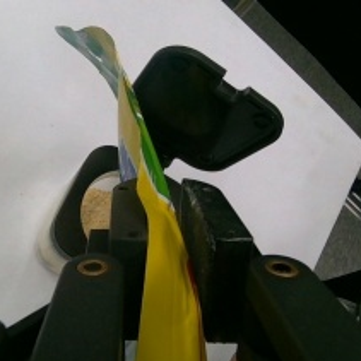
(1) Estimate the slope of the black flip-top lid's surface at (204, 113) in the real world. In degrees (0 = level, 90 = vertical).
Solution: 87°.
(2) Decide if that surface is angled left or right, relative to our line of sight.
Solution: Left.
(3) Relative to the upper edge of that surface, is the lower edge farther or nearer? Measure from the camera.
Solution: Farther.
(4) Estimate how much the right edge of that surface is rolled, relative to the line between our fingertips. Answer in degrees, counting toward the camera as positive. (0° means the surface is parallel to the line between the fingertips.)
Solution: 21
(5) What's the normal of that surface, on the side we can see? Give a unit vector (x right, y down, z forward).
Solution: (-0.29, 0.81, -0.51)
